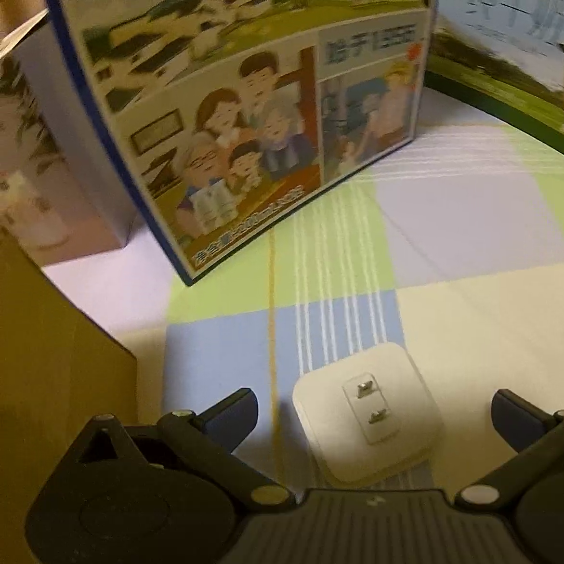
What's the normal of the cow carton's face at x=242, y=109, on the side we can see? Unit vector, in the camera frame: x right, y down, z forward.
[0.60, 0.61, -0.51]

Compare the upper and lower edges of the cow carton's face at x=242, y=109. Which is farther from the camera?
lower

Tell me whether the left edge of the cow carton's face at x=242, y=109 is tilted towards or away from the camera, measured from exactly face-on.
towards

